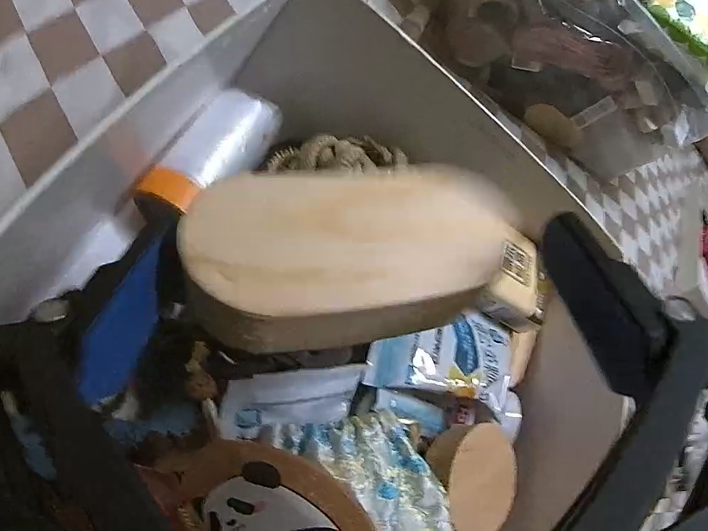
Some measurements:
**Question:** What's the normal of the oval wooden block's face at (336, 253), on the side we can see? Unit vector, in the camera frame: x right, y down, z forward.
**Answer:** [0.07, -0.47, -0.88]

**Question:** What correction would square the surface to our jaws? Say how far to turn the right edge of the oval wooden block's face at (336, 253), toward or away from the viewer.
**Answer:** Turn it toward the viewer by 4 degrees.

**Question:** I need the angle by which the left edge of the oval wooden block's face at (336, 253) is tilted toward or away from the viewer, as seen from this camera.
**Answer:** Toward the viewer by 2 degrees.

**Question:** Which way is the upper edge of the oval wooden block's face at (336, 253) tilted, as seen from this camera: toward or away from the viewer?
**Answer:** Away from the viewer.

